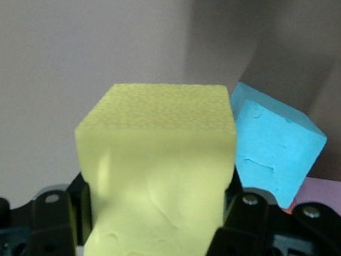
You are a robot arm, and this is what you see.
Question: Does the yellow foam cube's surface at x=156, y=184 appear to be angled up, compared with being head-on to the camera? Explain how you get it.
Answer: Normal (right, down, forward): (-0.09, 0.43, -0.90)
Result: No.

